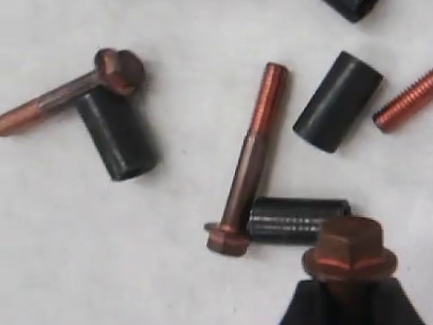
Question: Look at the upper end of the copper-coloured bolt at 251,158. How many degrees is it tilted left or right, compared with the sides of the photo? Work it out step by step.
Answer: Ends: upper 279,65; lower 223,254
Result: Right by 16 deg

